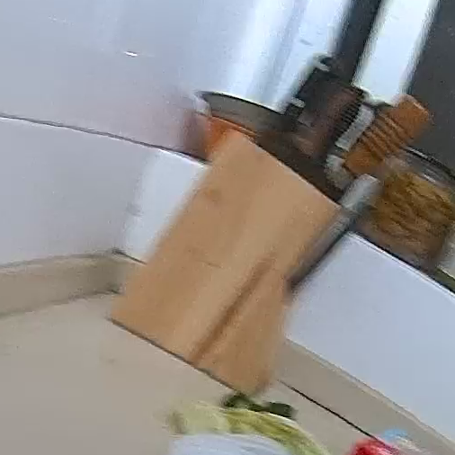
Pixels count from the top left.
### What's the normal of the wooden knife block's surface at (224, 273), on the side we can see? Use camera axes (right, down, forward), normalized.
(-0.28, 0.02, -0.96)

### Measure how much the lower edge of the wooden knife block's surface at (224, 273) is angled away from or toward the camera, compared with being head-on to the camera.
Away from the camera by 5°.

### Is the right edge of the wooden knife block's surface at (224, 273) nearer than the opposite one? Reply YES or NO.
YES

